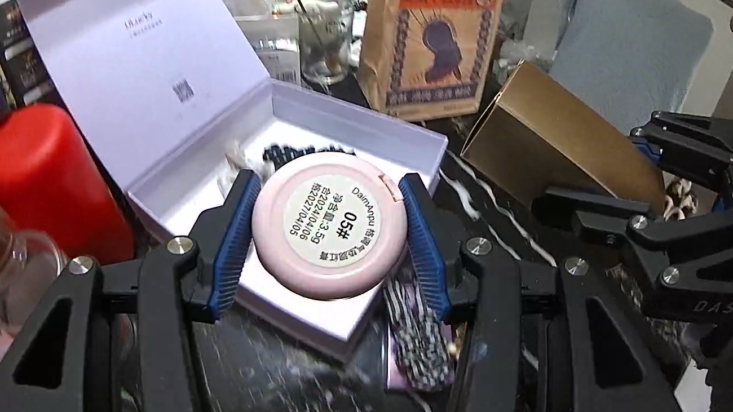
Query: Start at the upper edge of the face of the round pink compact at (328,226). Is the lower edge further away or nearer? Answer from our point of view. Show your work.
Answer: Normal (right, down, forward): [0.10, -0.29, -0.95]
Result: nearer
